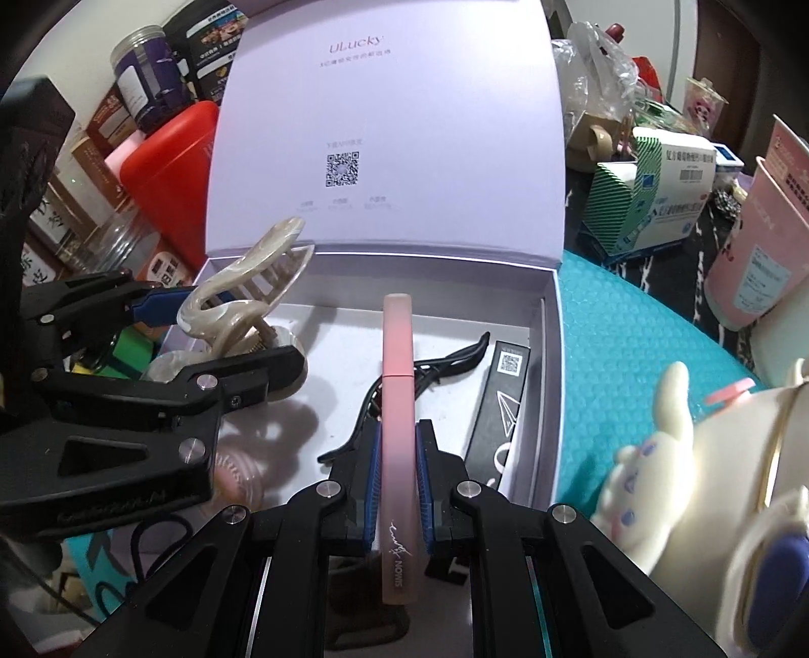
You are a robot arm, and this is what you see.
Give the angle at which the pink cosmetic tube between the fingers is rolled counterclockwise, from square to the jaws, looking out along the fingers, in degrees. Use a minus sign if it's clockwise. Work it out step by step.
Ends: upper <397, 294>; lower <399, 604>
Axis, lower to upper (right, down, forward): x=-0.02, y=-0.89, z=0.46
Fingers: x=-0.02, y=-0.21, z=0.98
Result: 1
